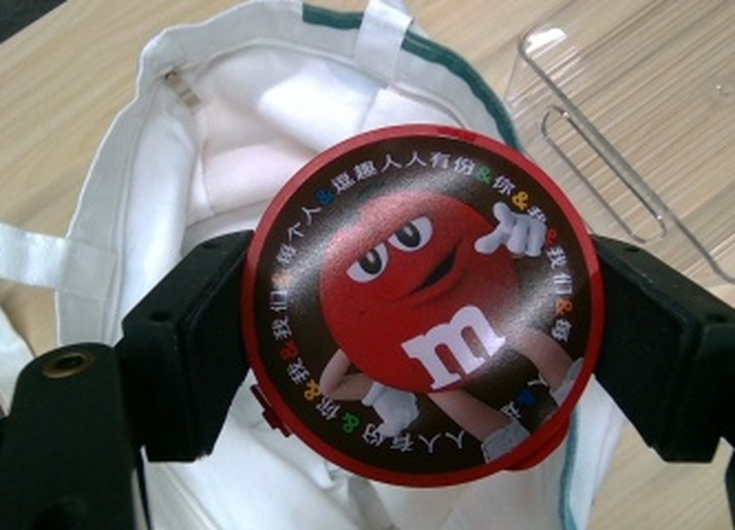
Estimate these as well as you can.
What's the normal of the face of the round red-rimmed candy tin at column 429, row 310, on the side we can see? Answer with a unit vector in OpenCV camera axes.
[-0.05, -0.08, -1.00]
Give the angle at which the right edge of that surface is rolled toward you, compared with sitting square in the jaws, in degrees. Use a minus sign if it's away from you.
1
